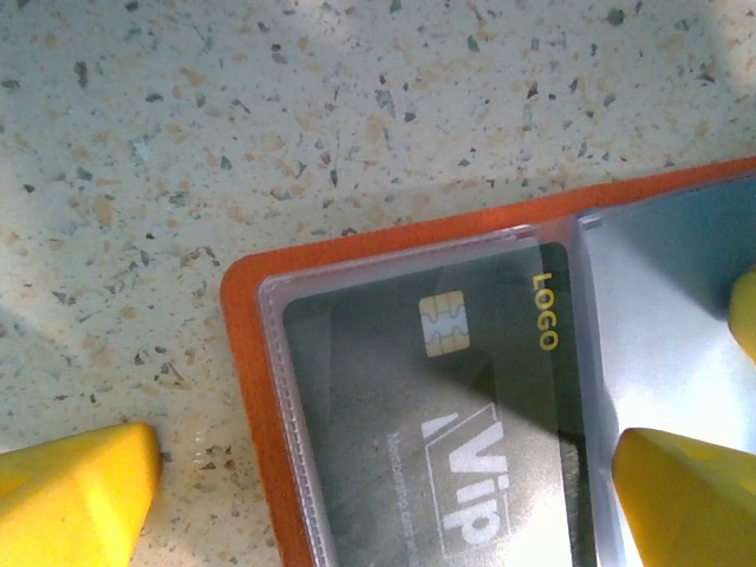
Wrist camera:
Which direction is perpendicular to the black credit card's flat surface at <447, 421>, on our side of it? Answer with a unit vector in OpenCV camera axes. x=0.12, y=0.11, z=-0.99
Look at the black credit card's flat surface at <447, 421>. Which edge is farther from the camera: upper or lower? lower
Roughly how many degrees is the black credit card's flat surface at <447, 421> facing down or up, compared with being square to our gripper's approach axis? 21° up
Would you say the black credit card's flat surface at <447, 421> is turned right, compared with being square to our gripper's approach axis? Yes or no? yes
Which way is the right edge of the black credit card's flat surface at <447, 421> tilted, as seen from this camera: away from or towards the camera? away
